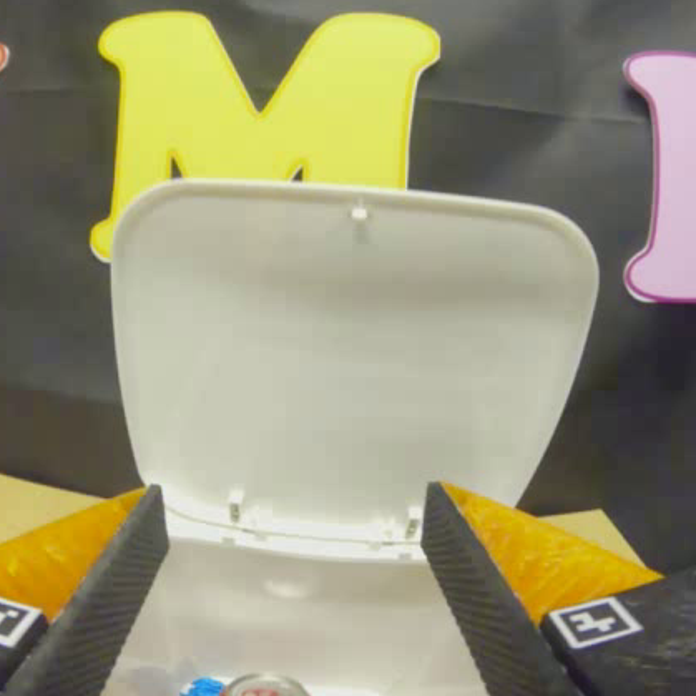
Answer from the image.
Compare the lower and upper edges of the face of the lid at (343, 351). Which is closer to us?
the upper edge
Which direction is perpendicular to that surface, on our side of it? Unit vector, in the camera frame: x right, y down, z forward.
[-0.02, 0.46, -0.89]
